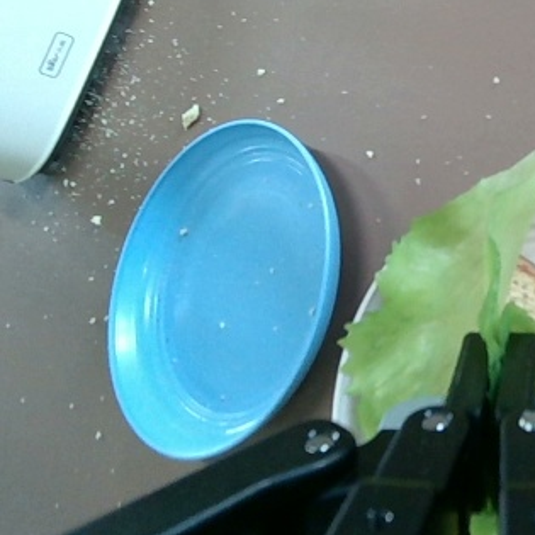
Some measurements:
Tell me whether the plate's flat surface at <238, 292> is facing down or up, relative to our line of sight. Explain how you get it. Normal (right, down, forward): x=-0.77, y=-0.15, z=-0.62
Result: up
